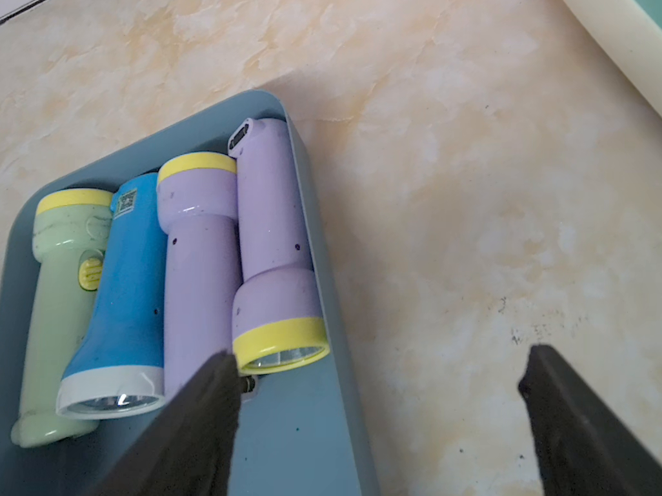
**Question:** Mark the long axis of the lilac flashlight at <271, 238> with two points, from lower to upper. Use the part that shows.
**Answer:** <283, 370> and <260, 118>

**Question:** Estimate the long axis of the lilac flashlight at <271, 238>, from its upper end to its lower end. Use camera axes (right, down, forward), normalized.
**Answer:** (0.18, 0.90, -0.40)

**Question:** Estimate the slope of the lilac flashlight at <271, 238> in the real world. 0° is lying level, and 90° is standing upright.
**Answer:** 4°.

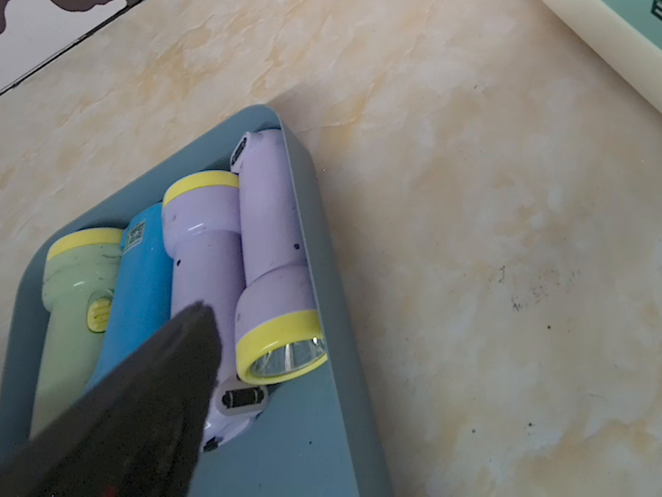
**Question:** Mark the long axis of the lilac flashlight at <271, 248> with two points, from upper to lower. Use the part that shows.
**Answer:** <261, 130> and <282, 382>

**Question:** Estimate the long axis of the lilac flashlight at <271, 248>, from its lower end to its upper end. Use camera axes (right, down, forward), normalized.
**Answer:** (-0.20, -0.84, 0.51)

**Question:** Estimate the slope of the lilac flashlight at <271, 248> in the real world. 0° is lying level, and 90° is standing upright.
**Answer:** 5°.

